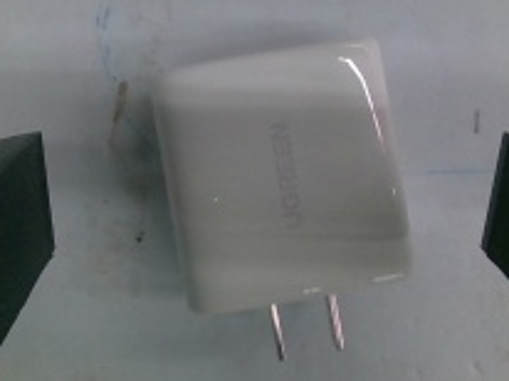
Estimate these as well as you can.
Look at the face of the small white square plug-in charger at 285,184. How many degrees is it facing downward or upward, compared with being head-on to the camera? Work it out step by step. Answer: Normal (right, down, forward): x=0.08, y=0.11, z=-0.99
Result: down by 6°
